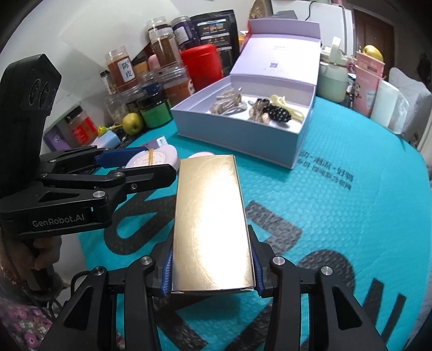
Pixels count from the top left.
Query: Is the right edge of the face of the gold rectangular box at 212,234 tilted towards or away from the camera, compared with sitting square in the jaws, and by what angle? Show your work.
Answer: Normal (right, down, forward): (-0.02, -0.67, -0.74)
Line between the fingertips: (1.00, 0.00, 0.02)
Result: 2° towards the camera
